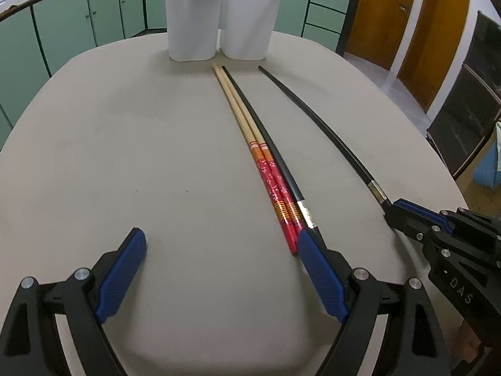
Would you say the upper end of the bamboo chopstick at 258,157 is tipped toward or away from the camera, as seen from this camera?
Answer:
Away
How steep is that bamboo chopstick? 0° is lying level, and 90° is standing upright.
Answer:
0 degrees
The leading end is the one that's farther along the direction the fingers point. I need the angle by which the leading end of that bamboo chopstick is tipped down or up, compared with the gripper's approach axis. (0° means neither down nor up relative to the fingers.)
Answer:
38 degrees up
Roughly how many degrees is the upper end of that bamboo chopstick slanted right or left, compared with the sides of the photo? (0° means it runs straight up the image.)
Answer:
24 degrees left
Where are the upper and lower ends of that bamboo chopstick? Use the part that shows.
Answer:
213,63 and 297,253
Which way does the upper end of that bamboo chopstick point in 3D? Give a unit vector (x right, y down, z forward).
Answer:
x=-0.30, y=-0.82, z=0.49
